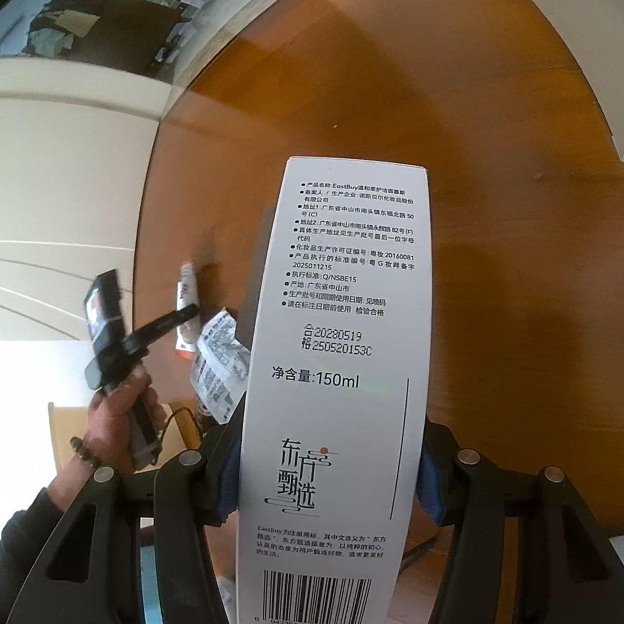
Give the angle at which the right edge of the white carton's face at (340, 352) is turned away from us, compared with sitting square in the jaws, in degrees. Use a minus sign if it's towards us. -4
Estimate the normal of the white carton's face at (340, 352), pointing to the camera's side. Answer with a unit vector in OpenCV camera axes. x=-0.12, y=-0.25, z=-0.96
